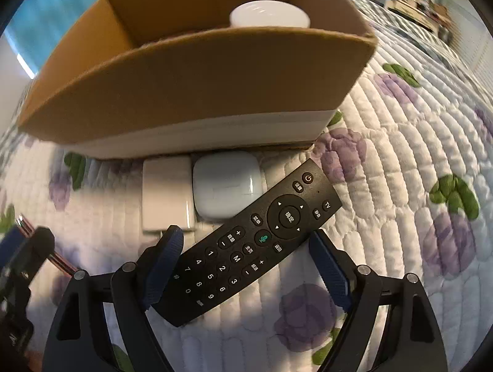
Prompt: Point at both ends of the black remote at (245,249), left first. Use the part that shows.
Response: (155,310) and (329,176)

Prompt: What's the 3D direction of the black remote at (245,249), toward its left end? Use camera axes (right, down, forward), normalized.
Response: (-0.78, 0.61, -0.15)

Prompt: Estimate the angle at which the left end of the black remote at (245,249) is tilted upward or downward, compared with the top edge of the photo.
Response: 38 deg down

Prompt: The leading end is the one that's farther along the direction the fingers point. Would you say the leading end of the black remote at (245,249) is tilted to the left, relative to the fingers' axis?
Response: no

